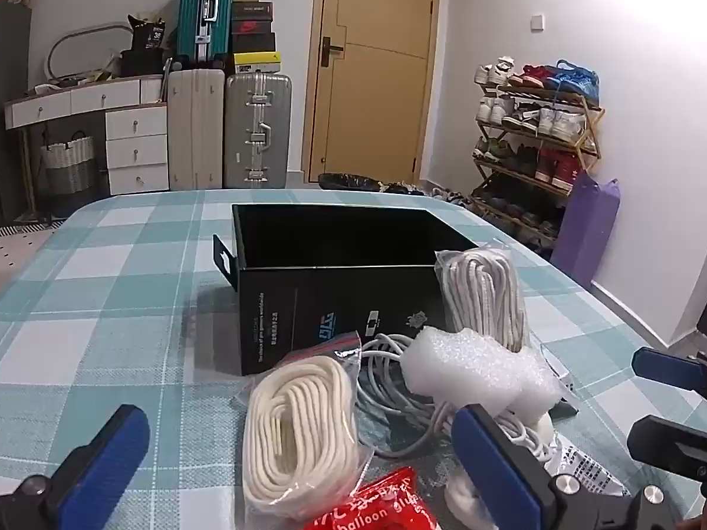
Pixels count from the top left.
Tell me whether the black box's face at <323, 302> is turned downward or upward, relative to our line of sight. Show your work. Normal (right, down, forward): [0.33, 0.43, -0.84]
Result: down
